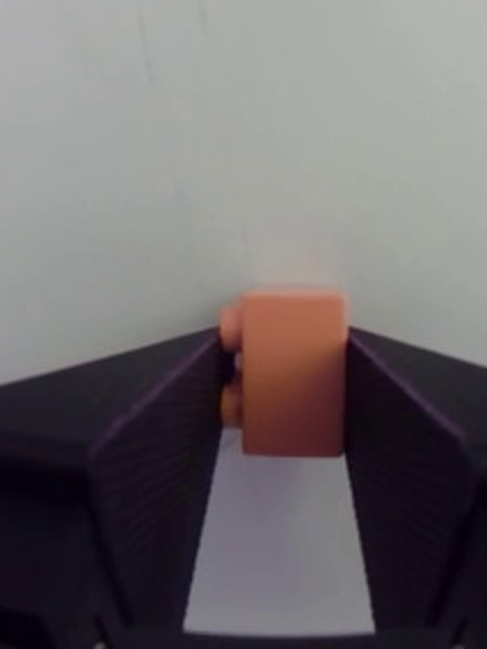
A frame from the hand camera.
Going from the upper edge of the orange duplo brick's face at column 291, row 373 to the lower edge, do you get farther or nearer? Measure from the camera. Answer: farther
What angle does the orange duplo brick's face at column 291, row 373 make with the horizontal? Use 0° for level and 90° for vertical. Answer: 3 degrees
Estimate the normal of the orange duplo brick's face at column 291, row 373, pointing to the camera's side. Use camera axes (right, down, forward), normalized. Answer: [-0.13, 0.10, -0.99]
